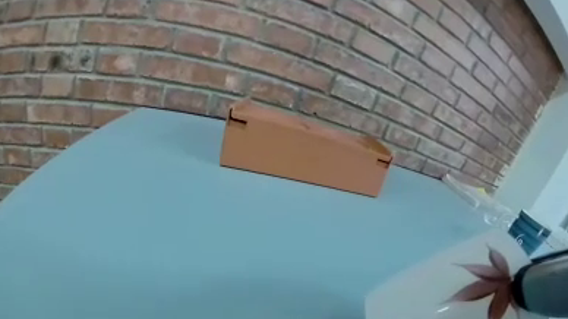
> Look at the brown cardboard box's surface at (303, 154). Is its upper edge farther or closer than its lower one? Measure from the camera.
closer
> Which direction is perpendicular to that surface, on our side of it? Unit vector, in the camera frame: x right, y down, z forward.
[-0.01, 0.33, -0.94]
